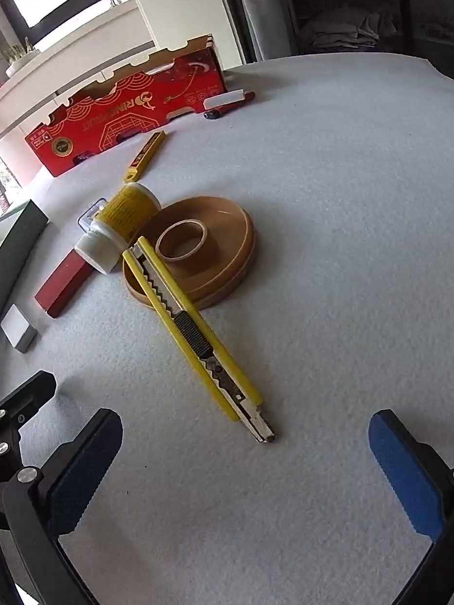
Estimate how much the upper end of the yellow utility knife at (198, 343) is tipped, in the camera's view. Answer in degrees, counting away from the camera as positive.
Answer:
24
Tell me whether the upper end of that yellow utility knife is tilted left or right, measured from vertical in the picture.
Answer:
Left.
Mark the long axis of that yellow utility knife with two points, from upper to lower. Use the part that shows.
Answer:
(131, 243) and (271, 441)
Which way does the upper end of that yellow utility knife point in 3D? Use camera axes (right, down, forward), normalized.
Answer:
(-0.57, -0.72, 0.40)
